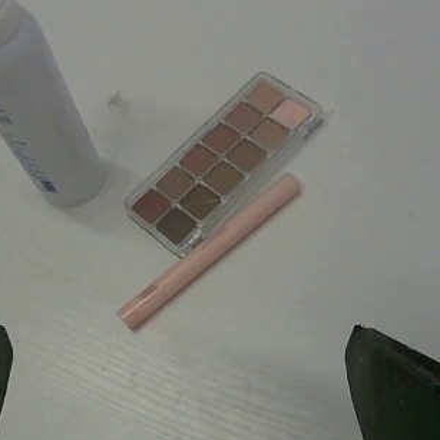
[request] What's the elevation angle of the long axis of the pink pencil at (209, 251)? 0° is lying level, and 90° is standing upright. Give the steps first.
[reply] Ends: left (123, 322); right (297, 179)
Axis, right to left (right, down, forward): x=-0.75, y=0.61, z=-0.27
Up: x=-0.07, y=-0.47, z=-0.88
Result: 0 degrees
